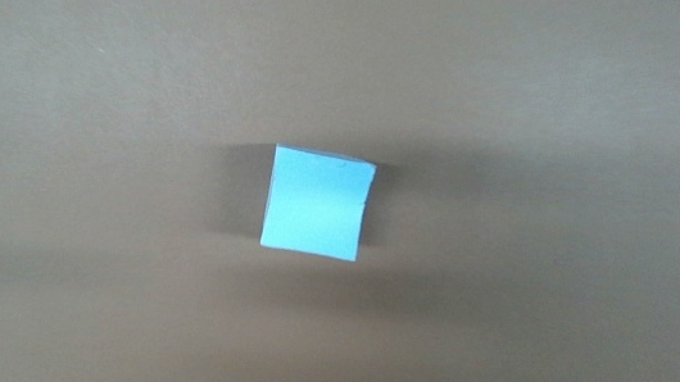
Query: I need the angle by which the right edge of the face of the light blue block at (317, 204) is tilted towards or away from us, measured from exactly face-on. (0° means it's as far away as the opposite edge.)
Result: 2 deg away
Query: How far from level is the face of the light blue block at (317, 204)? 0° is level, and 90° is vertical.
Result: 2 deg
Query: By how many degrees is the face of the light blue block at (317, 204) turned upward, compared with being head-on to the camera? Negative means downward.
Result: -7
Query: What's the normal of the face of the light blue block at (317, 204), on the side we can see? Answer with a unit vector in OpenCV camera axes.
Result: x=0.08, y=0.10, z=-0.99
